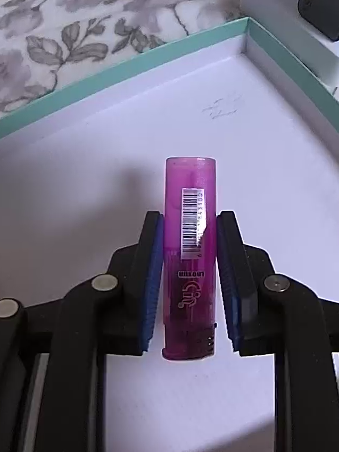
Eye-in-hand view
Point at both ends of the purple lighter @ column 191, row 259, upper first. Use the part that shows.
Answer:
column 191, row 157 and column 190, row 360
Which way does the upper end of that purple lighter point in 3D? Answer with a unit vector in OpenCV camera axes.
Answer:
x=0.02, y=-0.99, z=0.11
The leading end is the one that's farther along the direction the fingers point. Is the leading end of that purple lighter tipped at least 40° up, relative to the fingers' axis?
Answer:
yes
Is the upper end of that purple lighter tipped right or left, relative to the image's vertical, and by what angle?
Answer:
0°
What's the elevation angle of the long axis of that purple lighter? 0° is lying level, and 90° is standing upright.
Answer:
11°
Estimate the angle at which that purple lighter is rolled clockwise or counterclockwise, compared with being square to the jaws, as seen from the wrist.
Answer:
0°
